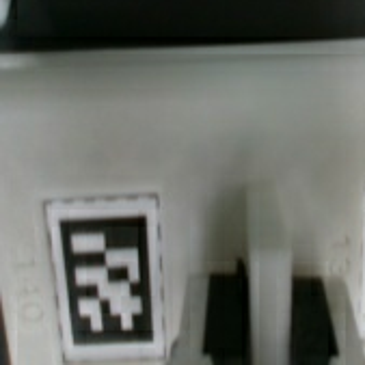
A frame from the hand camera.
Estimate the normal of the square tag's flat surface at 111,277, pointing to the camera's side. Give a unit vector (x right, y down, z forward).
[-0.14, 0.38, -0.91]
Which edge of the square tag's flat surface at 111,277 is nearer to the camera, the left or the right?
right
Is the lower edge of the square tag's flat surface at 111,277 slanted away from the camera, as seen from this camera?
yes
